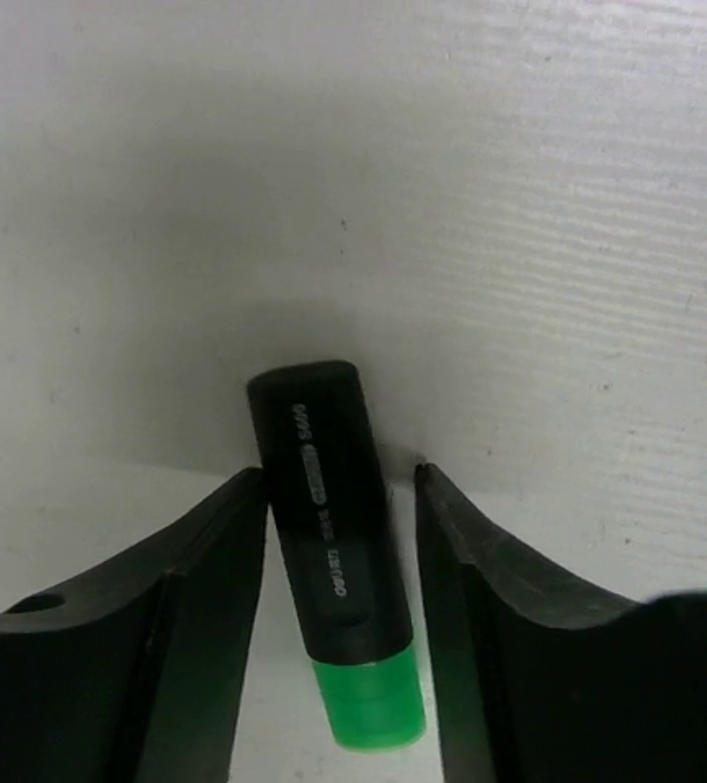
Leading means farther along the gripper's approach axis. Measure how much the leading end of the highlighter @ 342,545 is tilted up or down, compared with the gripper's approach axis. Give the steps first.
Ends: upper 303,363; lower 385,749
Axis, lower to upper (right, down, forward): (-0.18, -0.94, -0.28)
Fingers: (0.00, -0.76, 0.65)
Result: 57° up

